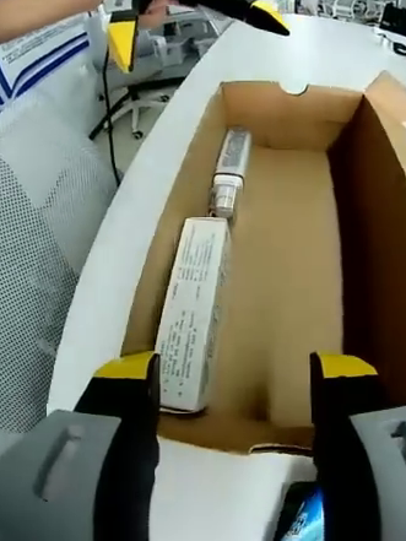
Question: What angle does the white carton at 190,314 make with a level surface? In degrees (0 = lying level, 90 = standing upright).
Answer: 0 degrees

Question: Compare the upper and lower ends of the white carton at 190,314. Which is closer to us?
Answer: the lower end

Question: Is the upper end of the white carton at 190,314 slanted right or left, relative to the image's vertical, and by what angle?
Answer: 7 degrees right

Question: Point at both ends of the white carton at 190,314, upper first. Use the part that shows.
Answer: 204,216 and 180,411

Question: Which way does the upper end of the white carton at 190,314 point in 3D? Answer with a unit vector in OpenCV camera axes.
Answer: x=0.11, y=-0.90, z=0.41

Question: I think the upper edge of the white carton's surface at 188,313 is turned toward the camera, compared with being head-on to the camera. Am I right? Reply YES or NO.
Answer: NO

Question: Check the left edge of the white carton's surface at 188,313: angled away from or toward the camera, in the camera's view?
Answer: away from the camera

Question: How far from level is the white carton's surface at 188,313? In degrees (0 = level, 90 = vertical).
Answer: 3 degrees

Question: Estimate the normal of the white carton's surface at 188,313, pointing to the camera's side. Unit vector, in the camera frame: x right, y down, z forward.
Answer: x=-0.13, y=-0.42, z=-0.90

